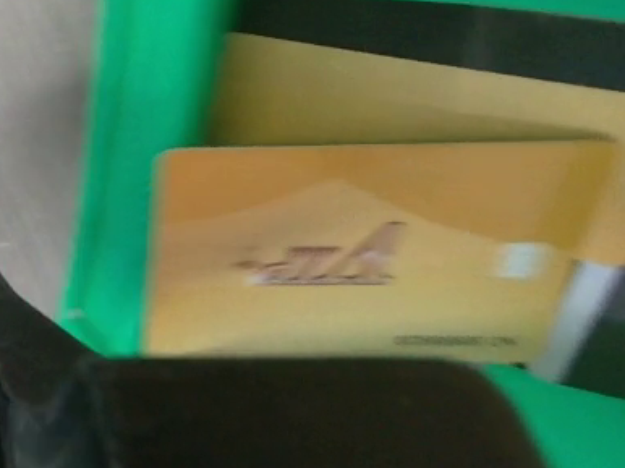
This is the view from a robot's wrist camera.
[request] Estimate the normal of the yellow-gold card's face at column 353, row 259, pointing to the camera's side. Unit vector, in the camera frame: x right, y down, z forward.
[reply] [0.37, 0.48, -0.80]
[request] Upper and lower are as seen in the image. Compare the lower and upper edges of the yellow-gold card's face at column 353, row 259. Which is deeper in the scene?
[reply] the lower edge
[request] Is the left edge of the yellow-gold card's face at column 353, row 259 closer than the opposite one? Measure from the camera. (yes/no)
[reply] yes
